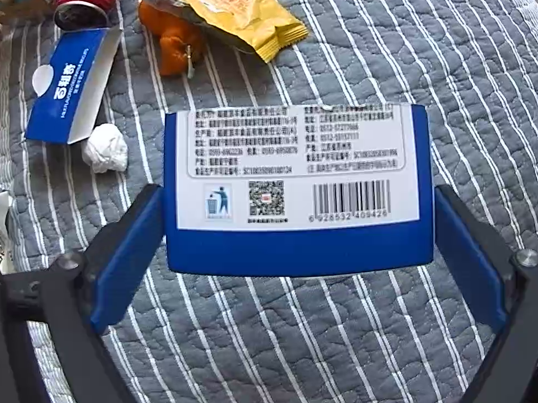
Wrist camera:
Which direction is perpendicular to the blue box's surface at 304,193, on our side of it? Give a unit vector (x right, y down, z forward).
x=-0.09, y=0.06, z=-0.99

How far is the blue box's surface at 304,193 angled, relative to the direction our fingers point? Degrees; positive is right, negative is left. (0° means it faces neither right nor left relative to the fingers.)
-2

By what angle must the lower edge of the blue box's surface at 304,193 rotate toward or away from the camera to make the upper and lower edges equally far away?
turn it 2° toward the camera

